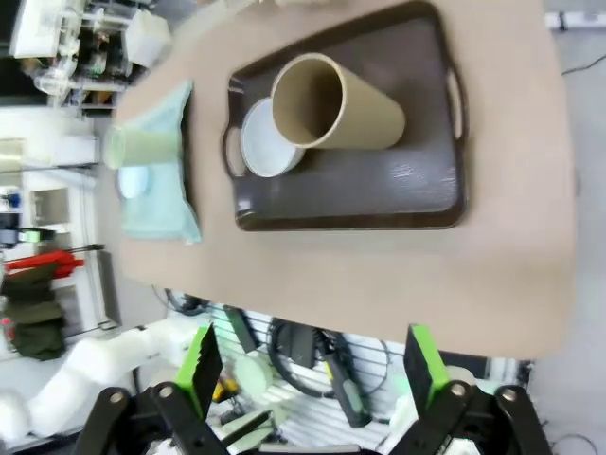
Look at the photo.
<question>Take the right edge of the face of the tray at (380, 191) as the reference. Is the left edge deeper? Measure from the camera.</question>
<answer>yep</answer>
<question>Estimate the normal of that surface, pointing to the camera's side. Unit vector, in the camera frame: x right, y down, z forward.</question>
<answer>(-0.64, 0.10, -0.77)</answer>
